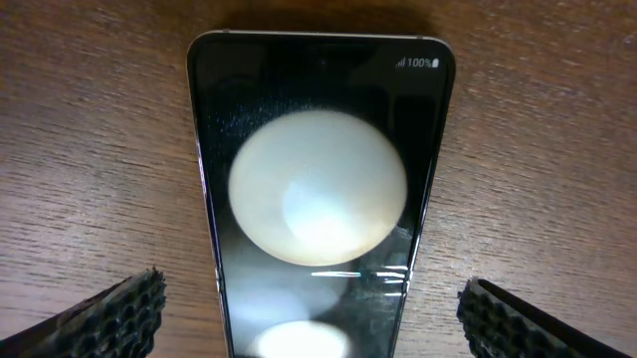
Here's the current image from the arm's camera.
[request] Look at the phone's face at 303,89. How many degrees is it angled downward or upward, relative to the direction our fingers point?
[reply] 0 deg
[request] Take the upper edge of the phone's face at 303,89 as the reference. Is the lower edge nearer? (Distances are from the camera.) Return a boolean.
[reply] false
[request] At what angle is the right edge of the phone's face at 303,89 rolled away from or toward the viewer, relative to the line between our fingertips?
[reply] away from the viewer by 1 deg
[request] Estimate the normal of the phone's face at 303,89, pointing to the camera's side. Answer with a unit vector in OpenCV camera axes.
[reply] x=0.01, y=0.44, z=-0.90
